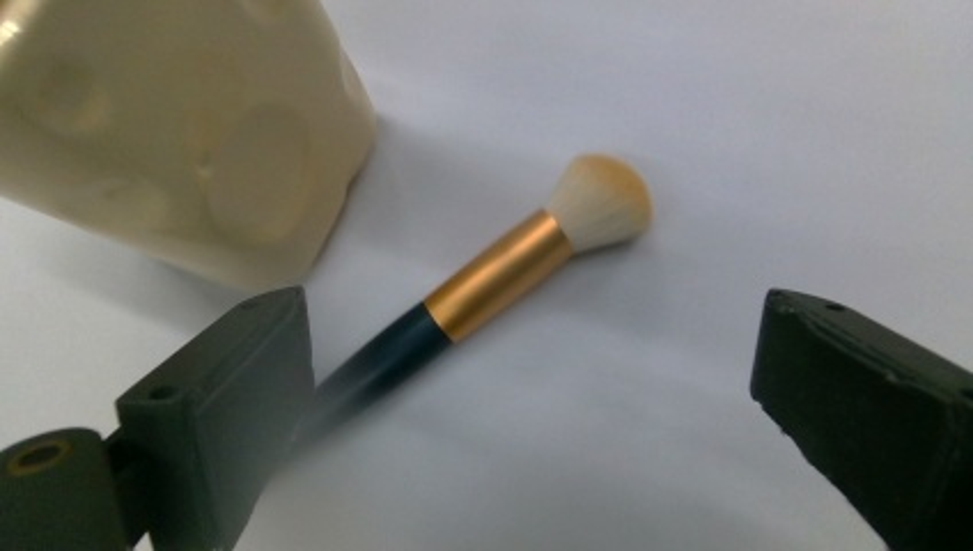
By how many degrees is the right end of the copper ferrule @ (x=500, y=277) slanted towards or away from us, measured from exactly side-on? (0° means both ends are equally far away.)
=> Towards us by 1 degree
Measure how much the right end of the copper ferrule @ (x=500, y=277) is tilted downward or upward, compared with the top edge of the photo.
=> Upward by 38 degrees
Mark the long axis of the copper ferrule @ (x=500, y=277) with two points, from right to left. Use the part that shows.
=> (x=561, y=230) and (x=439, y=325)
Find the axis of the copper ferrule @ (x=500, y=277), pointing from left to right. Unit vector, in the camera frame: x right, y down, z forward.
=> x=0.79, y=-0.61, z=-0.03
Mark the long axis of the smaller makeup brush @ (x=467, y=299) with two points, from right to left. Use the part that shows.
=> (x=637, y=172) and (x=289, y=431)
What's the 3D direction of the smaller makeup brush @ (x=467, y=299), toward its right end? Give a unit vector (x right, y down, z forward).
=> x=0.80, y=-0.60, z=-0.01
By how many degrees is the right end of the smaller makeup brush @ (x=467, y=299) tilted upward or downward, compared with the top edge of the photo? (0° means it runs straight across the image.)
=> Upward by 37 degrees
